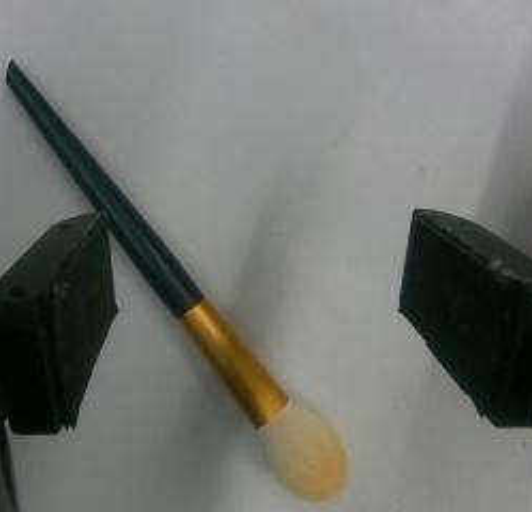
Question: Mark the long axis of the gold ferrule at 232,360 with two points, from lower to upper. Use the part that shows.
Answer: 274,415 and 192,307

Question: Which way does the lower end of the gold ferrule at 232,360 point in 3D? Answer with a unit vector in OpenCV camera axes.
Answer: [0.59, 0.80, 0.06]

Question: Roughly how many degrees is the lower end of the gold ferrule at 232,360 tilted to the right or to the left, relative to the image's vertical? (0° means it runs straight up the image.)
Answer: to the right by 37°

